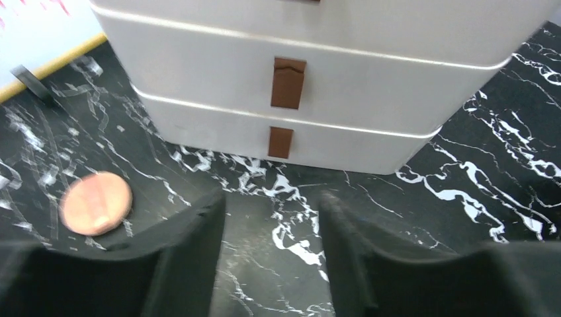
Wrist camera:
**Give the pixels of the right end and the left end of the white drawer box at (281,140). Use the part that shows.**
(432,163) and (131,117)

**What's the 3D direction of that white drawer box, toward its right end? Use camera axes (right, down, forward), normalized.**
x=0.99, y=0.15, z=0.04

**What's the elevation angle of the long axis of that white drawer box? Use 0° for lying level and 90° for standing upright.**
1°

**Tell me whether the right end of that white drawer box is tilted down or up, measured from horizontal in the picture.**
down

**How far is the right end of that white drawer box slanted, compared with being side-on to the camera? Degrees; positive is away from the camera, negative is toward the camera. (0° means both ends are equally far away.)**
2

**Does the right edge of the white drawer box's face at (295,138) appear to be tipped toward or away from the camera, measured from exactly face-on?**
toward the camera

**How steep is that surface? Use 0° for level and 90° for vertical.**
90°

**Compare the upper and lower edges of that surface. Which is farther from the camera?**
the lower edge

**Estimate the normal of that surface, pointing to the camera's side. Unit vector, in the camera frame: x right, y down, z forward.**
x=-0.11, y=0.88, z=-0.47

